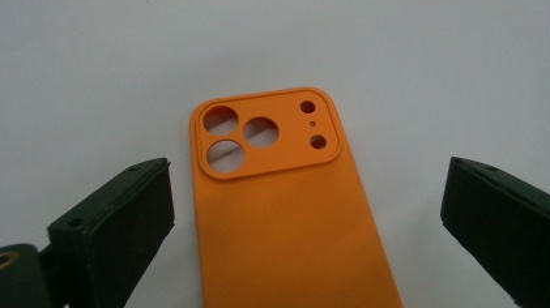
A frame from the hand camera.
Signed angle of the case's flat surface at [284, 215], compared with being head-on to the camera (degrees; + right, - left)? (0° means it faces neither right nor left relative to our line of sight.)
4
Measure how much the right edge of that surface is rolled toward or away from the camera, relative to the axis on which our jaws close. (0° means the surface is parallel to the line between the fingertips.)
2 deg away
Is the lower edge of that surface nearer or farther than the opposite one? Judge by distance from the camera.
nearer
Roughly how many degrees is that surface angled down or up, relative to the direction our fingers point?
41 deg up
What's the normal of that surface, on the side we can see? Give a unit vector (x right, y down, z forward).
[0.03, -0.40, -0.92]
